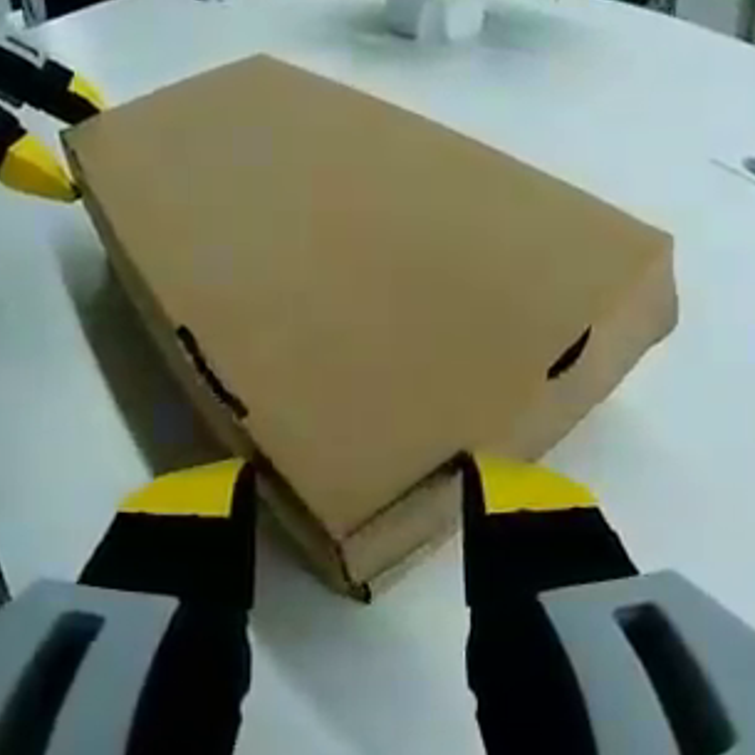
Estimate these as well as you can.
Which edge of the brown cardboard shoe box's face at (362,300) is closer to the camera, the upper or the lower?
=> Lower
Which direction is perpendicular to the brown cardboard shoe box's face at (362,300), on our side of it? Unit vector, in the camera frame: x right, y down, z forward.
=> [-0.04, -0.58, -0.82]
